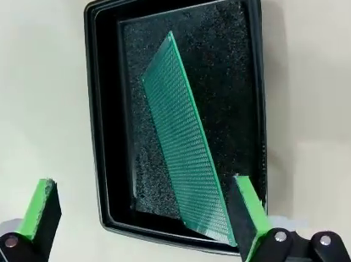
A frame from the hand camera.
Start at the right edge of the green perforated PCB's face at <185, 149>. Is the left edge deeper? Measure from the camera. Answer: Yep
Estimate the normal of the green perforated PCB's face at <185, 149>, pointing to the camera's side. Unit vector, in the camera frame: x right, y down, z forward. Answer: [-0.87, 0.23, -0.43]
